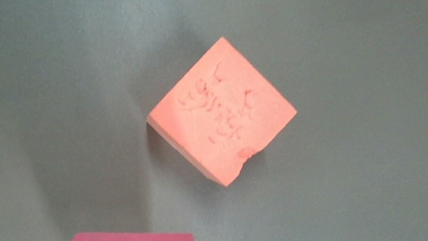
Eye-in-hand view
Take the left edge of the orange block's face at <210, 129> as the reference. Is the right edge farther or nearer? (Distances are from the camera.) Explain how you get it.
Normal (right, down, forward): [0.22, -0.06, -0.97]
Result: Farther
